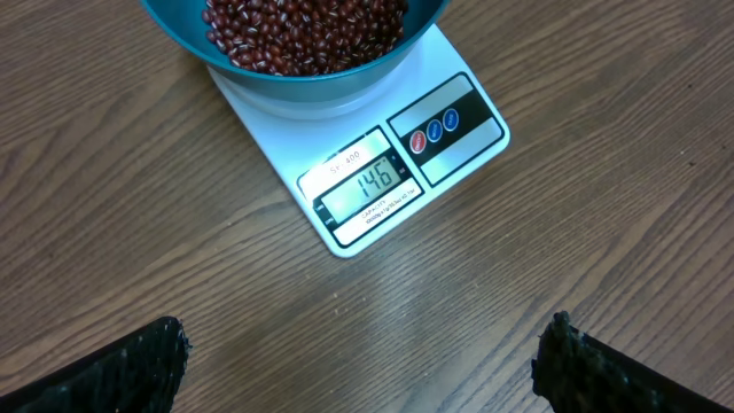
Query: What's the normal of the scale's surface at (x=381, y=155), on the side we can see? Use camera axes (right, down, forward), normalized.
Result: x=0.11, y=-0.07, z=-0.99
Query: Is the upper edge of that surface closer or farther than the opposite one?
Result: Farther.
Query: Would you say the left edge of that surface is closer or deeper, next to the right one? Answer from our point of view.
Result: Closer.
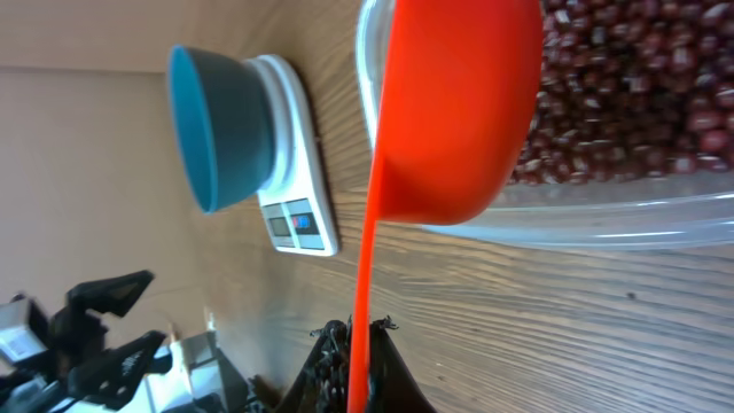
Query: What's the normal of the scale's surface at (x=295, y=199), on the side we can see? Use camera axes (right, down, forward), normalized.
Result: x=-0.78, y=0.28, z=-0.56
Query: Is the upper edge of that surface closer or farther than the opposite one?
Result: Closer.
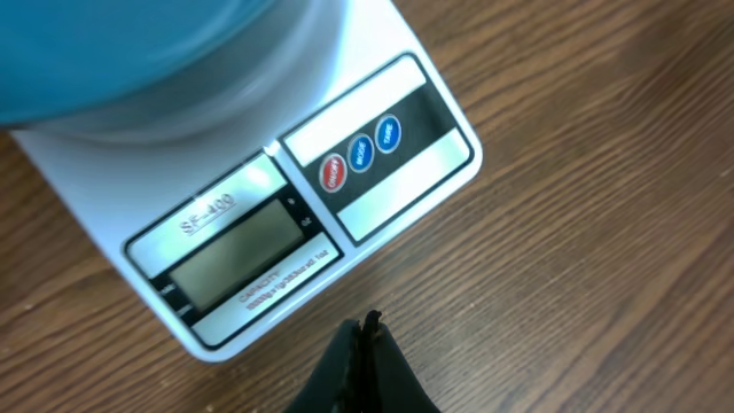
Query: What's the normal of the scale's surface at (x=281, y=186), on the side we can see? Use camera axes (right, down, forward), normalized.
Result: x=0.19, y=0.06, z=-0.98
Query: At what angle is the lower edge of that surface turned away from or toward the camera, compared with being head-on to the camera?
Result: Away by 1°.
